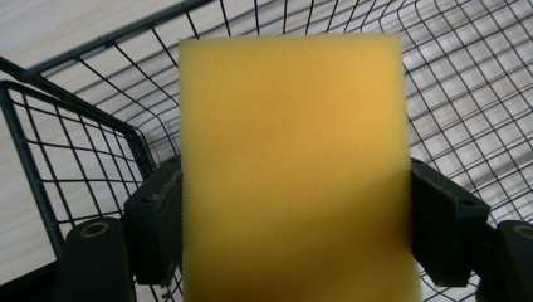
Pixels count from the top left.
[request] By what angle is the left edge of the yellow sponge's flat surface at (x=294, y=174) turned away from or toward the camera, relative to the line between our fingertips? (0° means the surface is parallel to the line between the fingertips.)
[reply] 0°
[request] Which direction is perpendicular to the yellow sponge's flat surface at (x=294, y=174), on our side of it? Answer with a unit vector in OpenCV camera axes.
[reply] [0.01, -0.03, -1.00]
